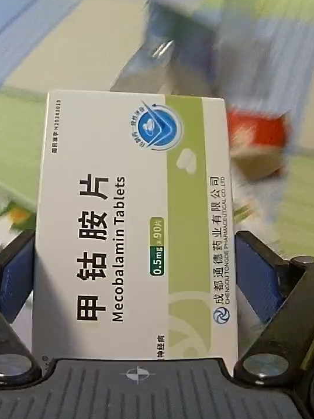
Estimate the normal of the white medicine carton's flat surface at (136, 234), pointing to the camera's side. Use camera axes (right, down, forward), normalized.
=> [0.10, -0.22, -0.97]
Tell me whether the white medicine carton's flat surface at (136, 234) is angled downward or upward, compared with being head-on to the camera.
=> up
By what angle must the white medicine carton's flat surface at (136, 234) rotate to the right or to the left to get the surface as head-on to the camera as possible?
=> turn it left by 3°
